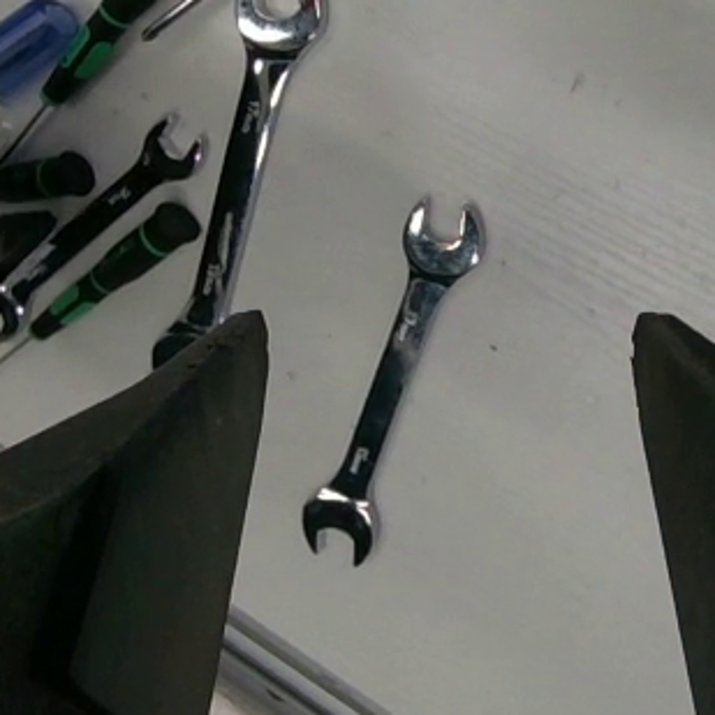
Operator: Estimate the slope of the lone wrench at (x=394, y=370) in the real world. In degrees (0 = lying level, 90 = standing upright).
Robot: 0°
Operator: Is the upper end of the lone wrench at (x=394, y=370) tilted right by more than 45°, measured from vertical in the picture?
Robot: No
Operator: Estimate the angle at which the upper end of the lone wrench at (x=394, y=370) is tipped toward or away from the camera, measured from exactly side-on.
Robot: Toward by 30°
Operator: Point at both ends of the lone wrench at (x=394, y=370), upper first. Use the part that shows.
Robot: (x=458, y=199) and (x=326, y=555)
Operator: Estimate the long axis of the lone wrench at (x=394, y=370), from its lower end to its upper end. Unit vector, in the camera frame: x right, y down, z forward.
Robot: [0.29, -0.83, -0.48]
